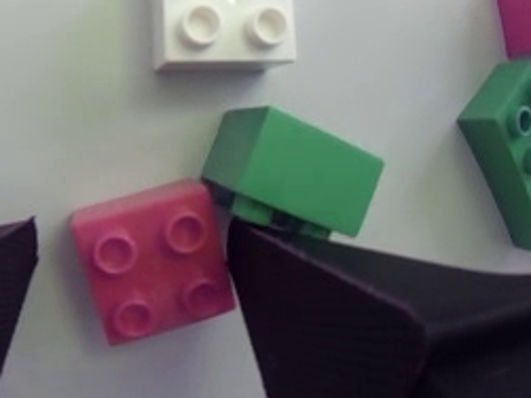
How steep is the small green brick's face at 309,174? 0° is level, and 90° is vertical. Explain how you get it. Normal (right, down, forward): [0.34, 0.13, -0.93]
Up: [0.36, 0.16, -0.92]
Result: 2 degrees
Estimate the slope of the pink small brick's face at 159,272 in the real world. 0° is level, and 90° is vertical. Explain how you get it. Normal (right, down, forward): [0.33, 0.10, -0.94]
Up: [0.36, 0.16, -0.92]
Result: 4 degrees
